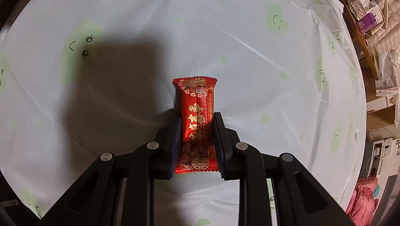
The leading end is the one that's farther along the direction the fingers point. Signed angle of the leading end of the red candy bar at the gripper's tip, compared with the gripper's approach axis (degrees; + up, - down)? 55
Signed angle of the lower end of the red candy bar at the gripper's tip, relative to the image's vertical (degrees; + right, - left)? 2
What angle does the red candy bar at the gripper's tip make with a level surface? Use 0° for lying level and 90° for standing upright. 3°.
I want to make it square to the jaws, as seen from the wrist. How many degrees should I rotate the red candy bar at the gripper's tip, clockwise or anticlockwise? Turn it 2° clockwise.
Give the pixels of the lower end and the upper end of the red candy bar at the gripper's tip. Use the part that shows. (198, 173) and (195, 76)
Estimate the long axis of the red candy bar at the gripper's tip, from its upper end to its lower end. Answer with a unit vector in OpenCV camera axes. (0.04, 0.99, -0.10)
